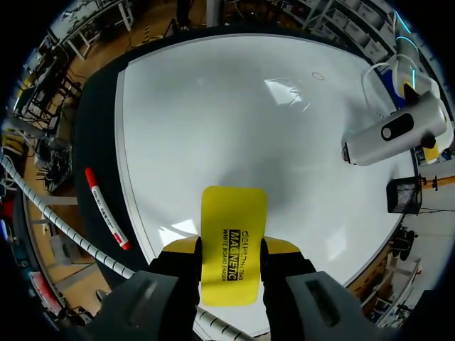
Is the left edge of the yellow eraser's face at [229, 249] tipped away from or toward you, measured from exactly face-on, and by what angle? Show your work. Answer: Normal (right, down, forward): x=0.04, y=-0.16, z=-0.99
Result: 3° toward me.
